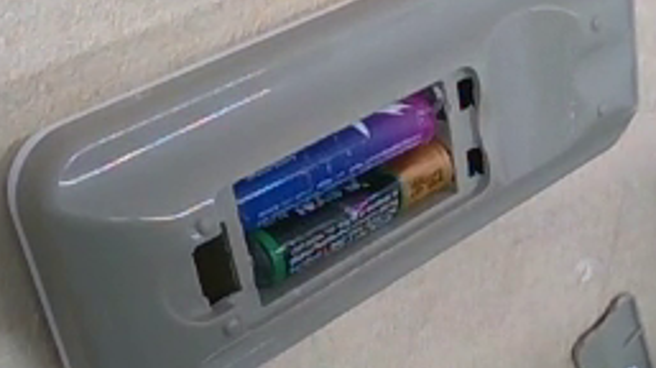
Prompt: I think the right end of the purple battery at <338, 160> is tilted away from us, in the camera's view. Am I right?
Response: Yes

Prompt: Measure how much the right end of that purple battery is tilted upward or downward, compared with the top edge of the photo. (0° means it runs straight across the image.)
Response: Up by 28°

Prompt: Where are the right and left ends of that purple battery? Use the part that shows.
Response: <439, 106> and <238, 214>

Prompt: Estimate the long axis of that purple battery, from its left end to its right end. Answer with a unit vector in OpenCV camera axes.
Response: x=0.73, y=-0.40, z=0.55

